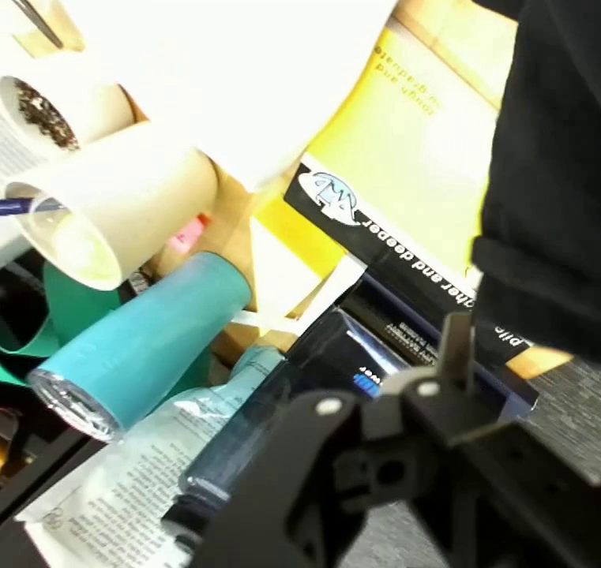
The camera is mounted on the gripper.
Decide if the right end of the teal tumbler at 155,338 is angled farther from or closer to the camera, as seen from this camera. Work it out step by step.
Ends: right 237,269; left 60,417
Axis, left to right (right, down, forward): [0.53, -0.56, 0.64]
Result: farther from the camera

